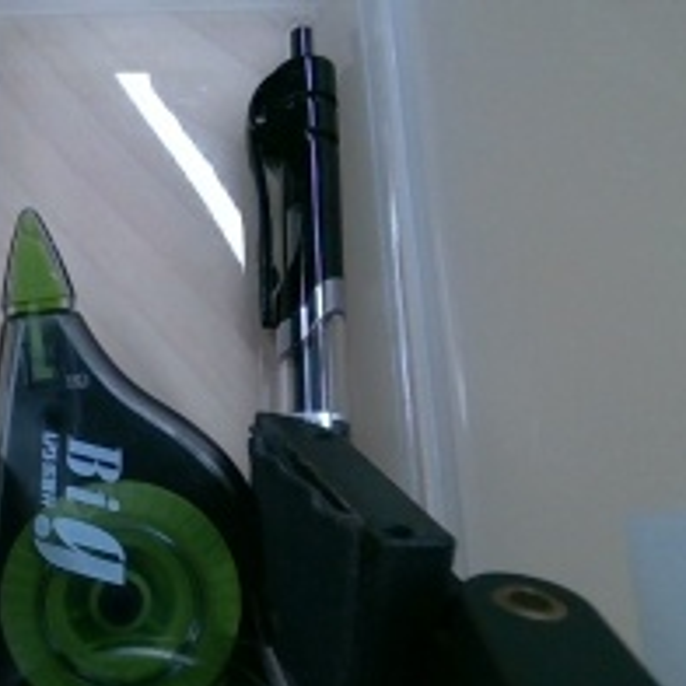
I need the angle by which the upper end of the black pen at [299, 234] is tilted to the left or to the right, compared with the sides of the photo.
3 degrees to the left.

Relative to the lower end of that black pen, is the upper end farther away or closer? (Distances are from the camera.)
Farther away.

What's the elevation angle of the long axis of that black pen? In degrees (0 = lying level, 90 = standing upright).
4 degrees.

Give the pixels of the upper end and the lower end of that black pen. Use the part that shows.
[288, 28] and [308, 422]

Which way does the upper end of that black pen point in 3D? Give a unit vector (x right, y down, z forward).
[-0.07, -0.97, 0.22]

